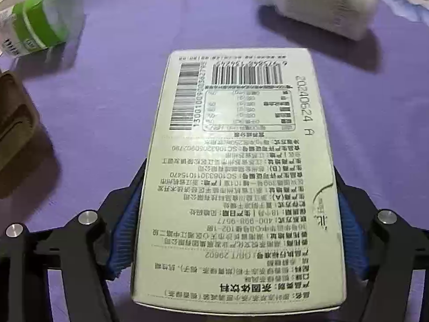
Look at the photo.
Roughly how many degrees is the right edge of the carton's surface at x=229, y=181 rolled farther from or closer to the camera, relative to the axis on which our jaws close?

4° closer

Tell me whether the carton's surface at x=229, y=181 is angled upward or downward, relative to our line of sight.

Up

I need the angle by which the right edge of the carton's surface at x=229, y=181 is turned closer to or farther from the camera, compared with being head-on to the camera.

4° closer

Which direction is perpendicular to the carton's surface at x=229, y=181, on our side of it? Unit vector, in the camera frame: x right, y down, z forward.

[-0.11, -0.40, -0.91]

